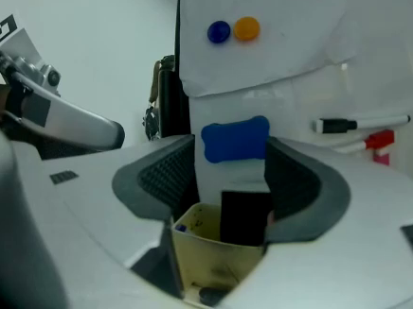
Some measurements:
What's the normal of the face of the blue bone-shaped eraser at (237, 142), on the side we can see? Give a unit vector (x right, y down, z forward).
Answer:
(-0.47, 0.24, -0.85)
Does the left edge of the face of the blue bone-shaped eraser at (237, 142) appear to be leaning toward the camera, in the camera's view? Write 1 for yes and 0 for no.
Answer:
0
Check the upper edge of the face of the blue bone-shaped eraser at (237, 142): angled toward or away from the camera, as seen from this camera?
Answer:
toward the camera
